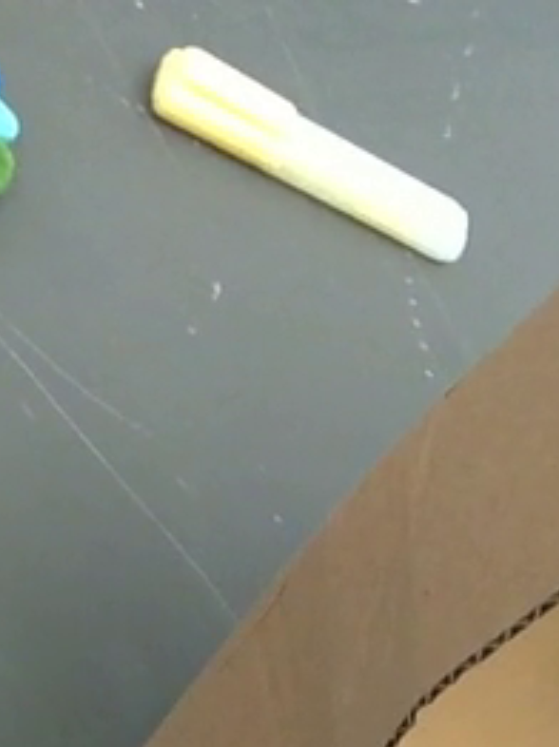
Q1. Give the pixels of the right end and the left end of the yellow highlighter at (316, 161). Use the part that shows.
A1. (465, 245) and (157, 72)

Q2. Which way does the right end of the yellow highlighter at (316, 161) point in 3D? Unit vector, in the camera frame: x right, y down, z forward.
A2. [0.86, 0.37, 0.35]

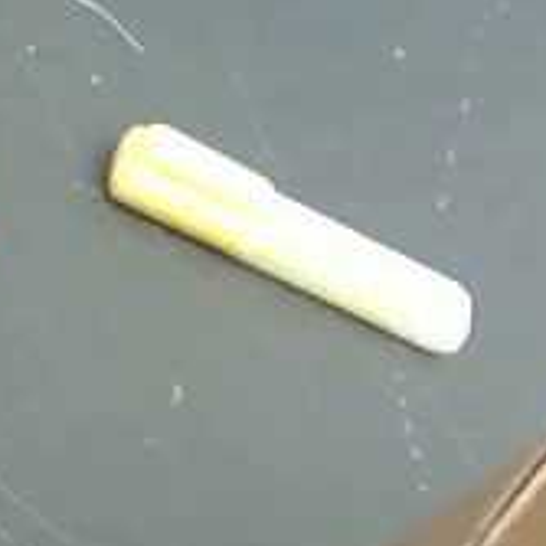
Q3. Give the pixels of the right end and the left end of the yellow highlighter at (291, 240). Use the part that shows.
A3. (468, 336) and (117, 148)

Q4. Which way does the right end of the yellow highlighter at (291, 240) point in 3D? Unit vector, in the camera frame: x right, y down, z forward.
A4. [0.81, 0.45, 0.37]

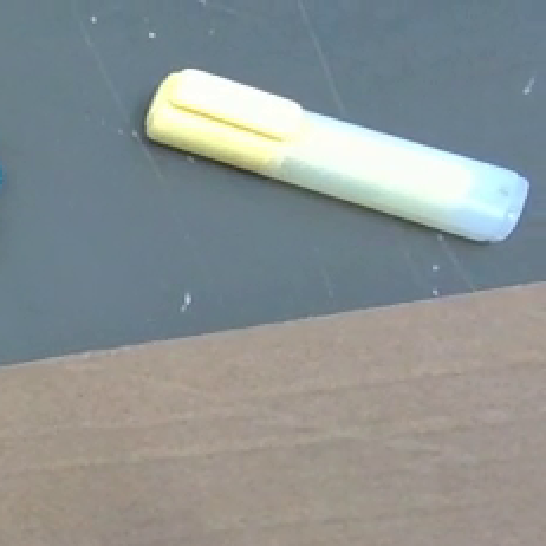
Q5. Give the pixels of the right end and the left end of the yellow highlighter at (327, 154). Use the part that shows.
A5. (521, 216) and (154, 97)

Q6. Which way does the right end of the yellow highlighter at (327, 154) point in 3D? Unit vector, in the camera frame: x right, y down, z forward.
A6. [0.90, 0.38, 0.22]

